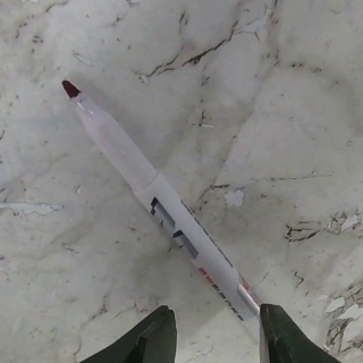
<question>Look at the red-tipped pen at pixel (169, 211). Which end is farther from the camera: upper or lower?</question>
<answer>the lower end</answer>
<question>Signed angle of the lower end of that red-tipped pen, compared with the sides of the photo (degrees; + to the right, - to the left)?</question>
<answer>40</answer>
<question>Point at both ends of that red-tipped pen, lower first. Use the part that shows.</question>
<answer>(265, 326) and (63, 81)</answer>
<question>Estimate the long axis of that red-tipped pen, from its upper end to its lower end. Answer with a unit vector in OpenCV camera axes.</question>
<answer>x=0.59, y=0.76, z=0.27</answer>
